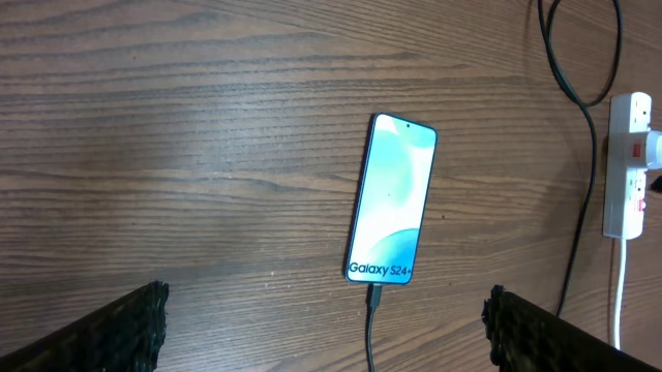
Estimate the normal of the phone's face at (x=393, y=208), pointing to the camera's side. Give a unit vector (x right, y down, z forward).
(0.39, 0.07, -0.92)
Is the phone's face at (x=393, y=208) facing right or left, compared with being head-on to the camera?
right
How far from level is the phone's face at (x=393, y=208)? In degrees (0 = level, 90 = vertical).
2 degrees
